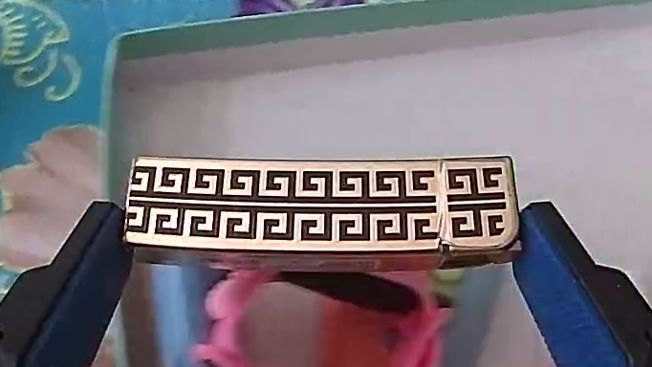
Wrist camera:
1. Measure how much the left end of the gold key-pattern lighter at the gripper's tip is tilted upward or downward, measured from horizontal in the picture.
Upward by 2°.
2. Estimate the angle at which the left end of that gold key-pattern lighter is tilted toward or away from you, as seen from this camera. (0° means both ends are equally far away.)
Away from me by 1°.
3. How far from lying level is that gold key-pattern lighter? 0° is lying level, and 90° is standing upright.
6°.
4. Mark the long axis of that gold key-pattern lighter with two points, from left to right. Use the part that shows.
(125, 202) and (519, 218)
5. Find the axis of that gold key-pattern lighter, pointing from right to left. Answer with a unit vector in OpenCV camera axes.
(-1.00, -0.04, 0.00)
